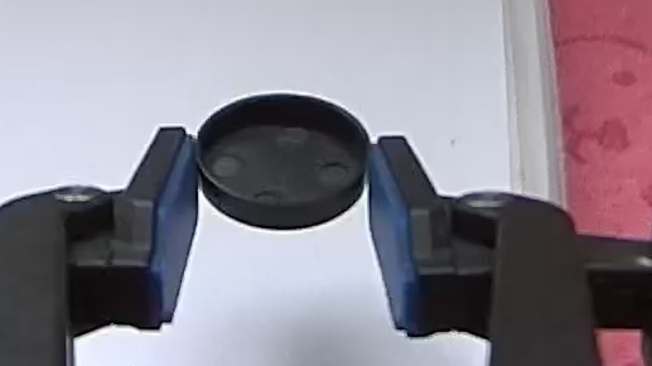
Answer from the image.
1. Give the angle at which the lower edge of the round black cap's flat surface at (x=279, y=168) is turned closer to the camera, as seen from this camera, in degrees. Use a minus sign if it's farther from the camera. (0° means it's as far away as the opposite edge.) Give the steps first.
Normal (right, down, forward): [-0.02, -0.73, -0.68]
Result: 48
